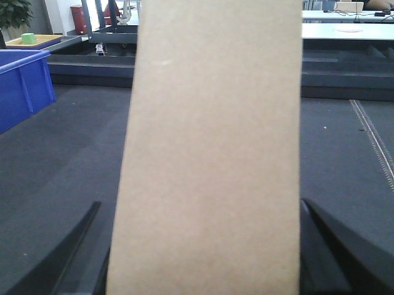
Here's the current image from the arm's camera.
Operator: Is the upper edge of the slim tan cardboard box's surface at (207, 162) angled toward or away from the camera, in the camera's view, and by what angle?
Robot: away from the camera by 2°
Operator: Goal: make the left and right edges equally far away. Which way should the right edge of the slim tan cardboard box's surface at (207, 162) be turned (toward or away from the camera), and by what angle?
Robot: turn it away from the camera by 1°
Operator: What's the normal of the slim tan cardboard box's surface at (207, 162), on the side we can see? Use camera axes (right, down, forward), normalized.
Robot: (-0.05, -0.08, -1.00)
